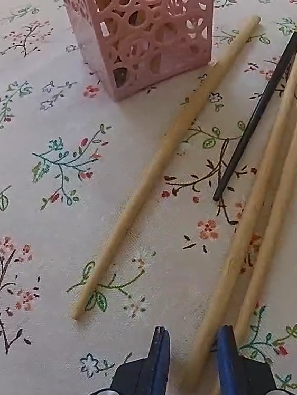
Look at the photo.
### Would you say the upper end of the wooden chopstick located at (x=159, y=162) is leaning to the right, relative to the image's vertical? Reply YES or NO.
YES

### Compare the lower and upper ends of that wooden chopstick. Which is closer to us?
the lower end

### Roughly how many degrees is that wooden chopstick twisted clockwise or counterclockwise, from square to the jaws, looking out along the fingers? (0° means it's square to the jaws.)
28 deg clockwise

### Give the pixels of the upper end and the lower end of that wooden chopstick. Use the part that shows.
(x=258, y=16) and (x=74, y=319)

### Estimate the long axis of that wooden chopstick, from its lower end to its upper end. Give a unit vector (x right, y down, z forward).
[0.45, -0.81, 0.38]

